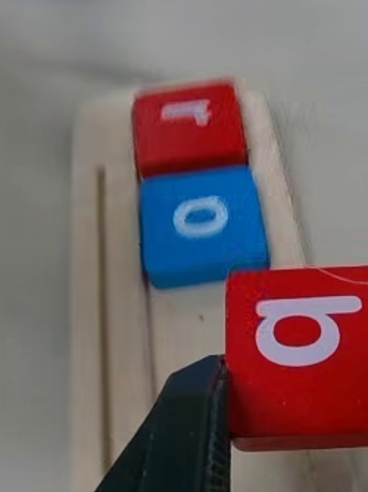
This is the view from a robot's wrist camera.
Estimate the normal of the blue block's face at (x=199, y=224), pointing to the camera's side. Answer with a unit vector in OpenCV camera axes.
[-0.19, -0.58, -0.79]
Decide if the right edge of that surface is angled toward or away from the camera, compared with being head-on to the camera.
toward
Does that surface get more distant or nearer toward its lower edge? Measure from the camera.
nearer
